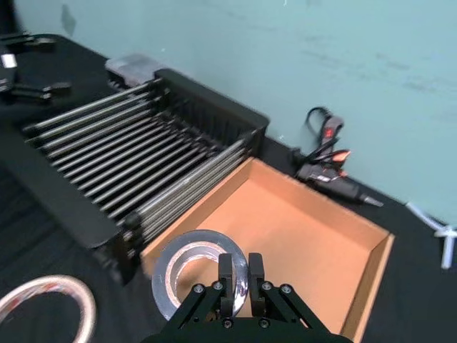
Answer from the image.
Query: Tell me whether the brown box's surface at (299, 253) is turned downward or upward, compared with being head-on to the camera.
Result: upward
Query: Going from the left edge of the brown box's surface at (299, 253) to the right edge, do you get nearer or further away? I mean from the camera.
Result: further away
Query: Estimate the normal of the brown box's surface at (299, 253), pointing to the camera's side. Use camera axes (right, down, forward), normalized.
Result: x=0.11, y=-0.73, z=-0.67
